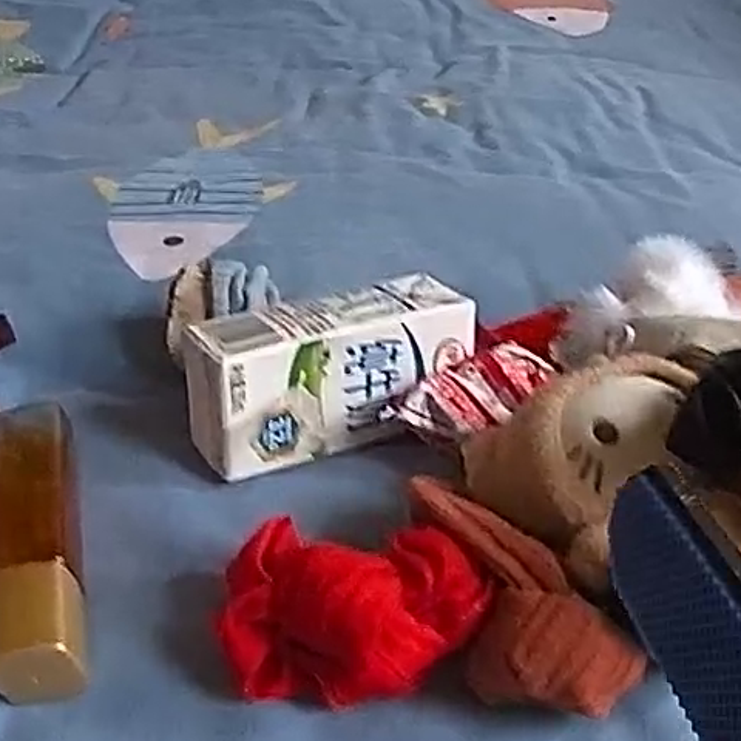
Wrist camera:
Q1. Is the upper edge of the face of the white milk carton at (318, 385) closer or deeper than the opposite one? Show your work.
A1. Normal (right, down, forward): x=0.51, y=0.40, z=-0.77
Result: closer

